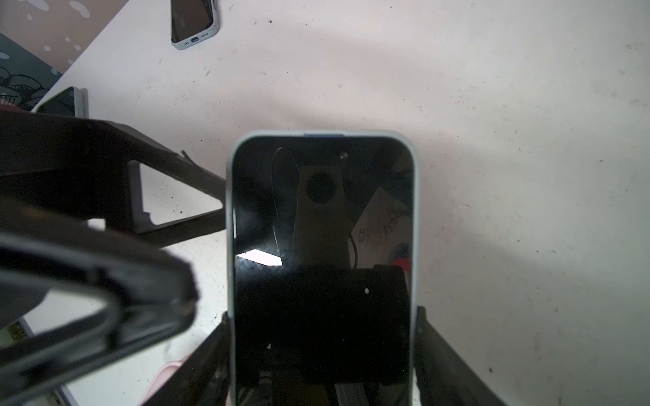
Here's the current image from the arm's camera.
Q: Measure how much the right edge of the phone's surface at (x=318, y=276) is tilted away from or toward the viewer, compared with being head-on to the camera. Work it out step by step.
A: Normal (right, down, forward): x=0.04, y=0.00, z=-1.00
Result: away from the viewer by 1 degree
